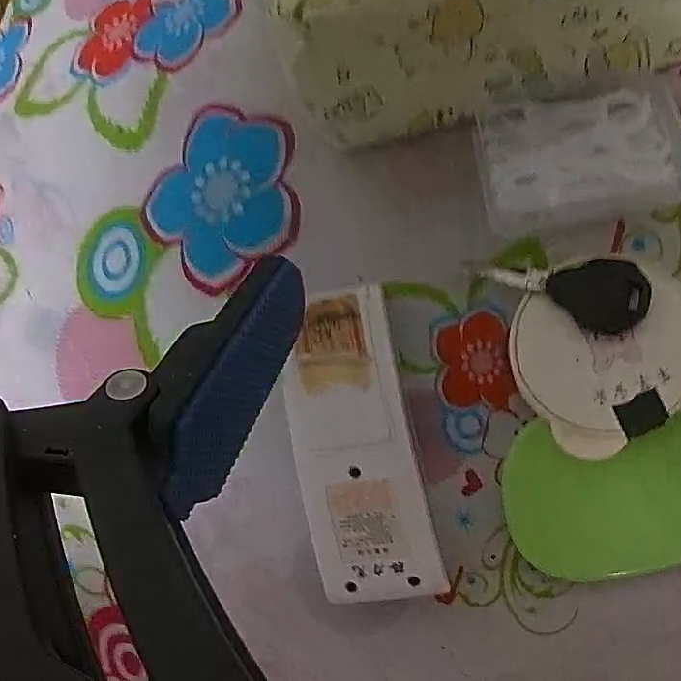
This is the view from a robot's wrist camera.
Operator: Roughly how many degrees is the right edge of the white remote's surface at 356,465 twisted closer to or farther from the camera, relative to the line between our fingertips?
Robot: 0 degrees
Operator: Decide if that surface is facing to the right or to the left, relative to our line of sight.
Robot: to the left
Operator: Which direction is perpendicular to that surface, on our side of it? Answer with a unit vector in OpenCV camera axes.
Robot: (-0.26, -0.18, -0.95)
